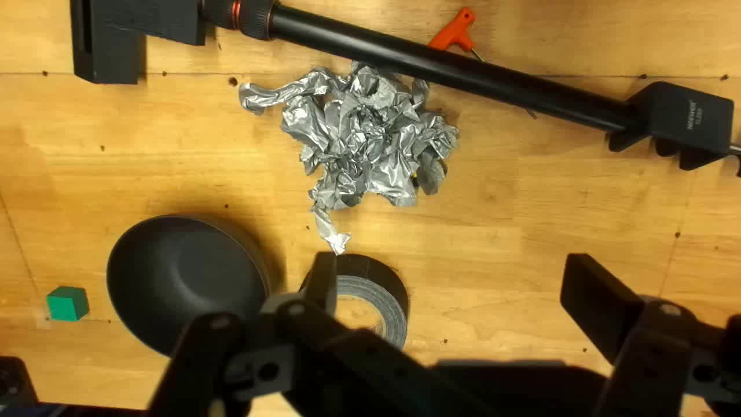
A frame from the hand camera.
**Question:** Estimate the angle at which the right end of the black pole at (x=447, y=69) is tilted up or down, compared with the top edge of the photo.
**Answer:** 16° down

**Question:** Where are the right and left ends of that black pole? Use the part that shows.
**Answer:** (x=637, y=123) and (x=269, y=19)

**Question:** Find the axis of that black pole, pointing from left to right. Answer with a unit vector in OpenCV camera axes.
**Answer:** [0.96, 0.27, 0.01]

